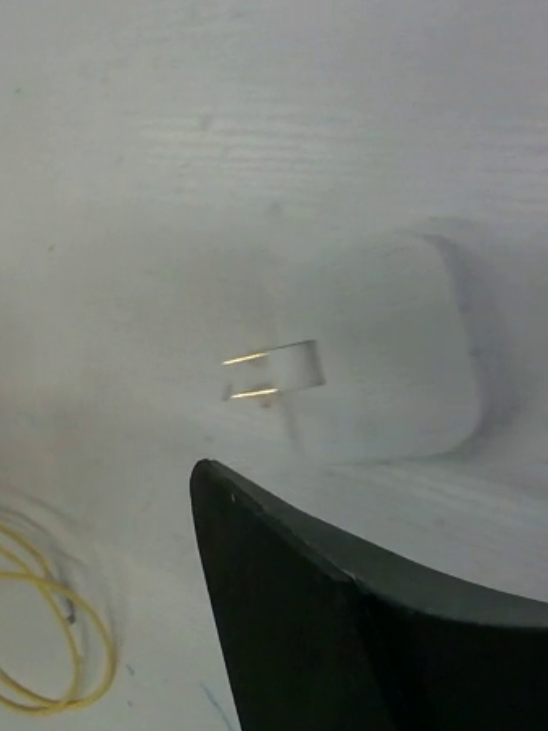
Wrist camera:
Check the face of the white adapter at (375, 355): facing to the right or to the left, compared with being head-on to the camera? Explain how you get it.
Normal (right, down, forward): x=-0.39, y=0.13, z=-0.91
Result: to the left
